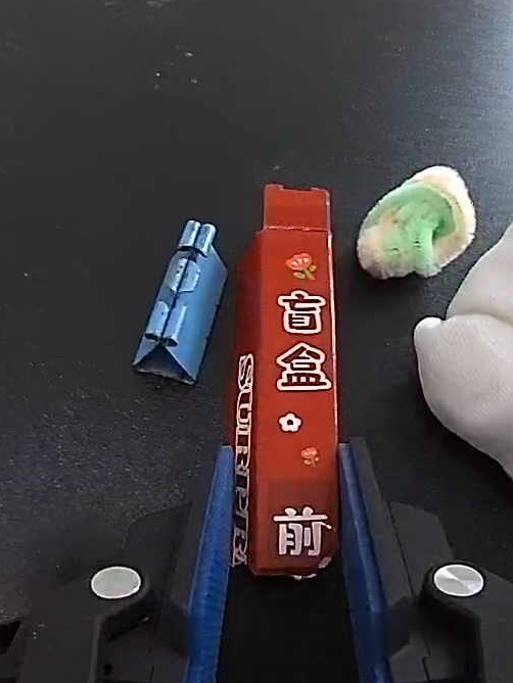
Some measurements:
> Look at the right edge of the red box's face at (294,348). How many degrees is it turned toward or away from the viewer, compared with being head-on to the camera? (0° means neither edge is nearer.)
Away from the viewer by 7 degrees
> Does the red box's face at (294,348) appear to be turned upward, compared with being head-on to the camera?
Yes
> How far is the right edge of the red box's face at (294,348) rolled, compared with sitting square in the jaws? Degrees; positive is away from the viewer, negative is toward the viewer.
5
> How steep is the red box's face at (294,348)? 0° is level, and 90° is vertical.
2 degrees
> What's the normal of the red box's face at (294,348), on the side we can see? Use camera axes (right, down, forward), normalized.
(0.06, -0.50, -0.86)
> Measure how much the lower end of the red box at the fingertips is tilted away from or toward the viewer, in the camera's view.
Toward the viewer by 29 degrees
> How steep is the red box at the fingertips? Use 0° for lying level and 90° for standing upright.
0 degrees
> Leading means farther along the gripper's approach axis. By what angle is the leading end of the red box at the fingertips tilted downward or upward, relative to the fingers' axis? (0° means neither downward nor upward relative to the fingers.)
Upward by 42 degrees
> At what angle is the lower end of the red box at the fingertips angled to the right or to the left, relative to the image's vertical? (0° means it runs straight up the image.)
To the left by 2 degrees
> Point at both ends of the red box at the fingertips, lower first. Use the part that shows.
(279,575) and (293,185)
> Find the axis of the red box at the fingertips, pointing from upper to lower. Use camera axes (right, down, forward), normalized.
(-0.06, 0.87, -0.50)
